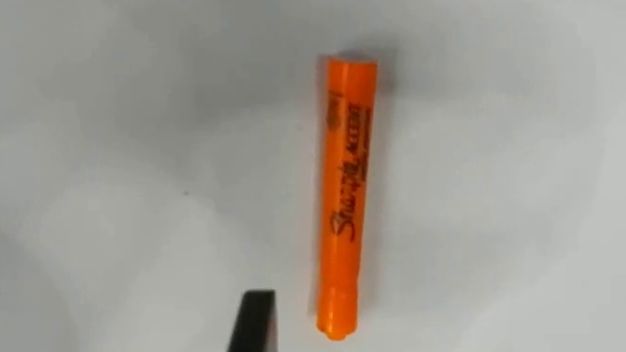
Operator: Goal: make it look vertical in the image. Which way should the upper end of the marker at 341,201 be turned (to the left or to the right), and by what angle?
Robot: turn it left by 4 degrees
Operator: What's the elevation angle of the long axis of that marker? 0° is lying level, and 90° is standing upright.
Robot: 0 degrees
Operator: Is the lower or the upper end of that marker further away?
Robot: lower
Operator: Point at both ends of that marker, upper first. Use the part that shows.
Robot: 351,58 and 332,340
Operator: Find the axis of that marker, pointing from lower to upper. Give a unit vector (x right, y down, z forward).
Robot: x=0.05, y=-0.94, z=-0.33
